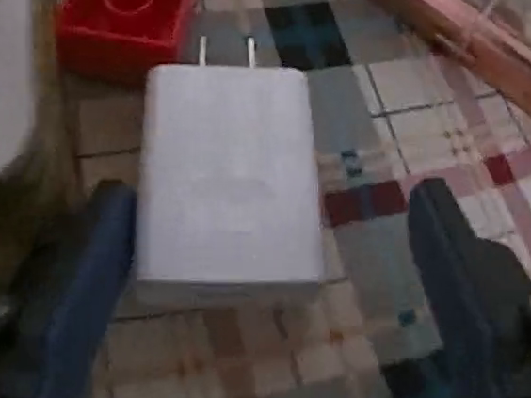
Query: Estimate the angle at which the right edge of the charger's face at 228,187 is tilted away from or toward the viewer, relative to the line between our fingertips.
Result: 4° toward
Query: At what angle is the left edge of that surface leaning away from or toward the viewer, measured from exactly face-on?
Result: 7° away
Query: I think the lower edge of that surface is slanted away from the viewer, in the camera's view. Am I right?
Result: no
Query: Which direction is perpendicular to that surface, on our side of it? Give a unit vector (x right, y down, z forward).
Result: (-0.06, -0.42, -0.90)
